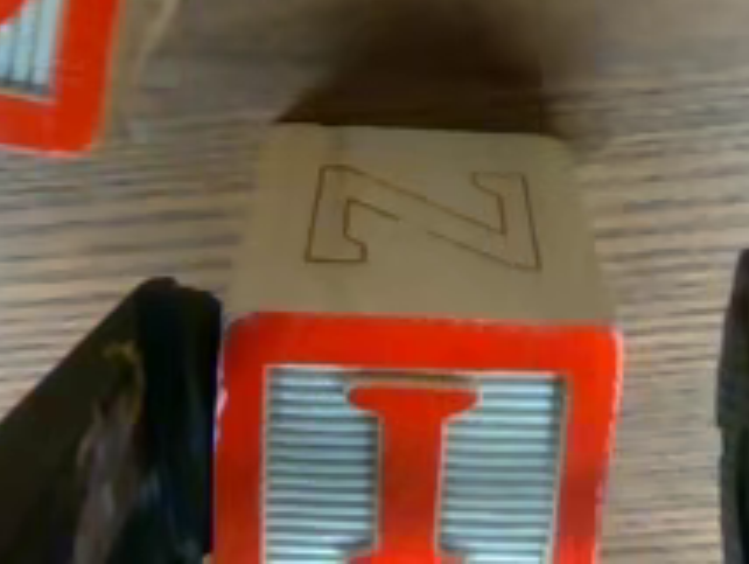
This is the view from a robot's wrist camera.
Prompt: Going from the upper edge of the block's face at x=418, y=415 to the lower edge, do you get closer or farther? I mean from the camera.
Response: Farther

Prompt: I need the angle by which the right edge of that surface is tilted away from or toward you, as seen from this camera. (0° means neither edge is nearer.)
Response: Away from me by 2°

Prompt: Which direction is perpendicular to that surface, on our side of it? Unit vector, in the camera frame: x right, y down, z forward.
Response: (-0.01, 0.52, -0.85)

